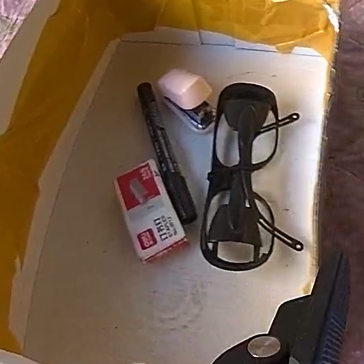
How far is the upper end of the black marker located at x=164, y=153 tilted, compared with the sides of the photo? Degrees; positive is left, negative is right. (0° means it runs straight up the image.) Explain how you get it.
Ends: upper x=142, y=83; lower x=190, y=223
Result: 19

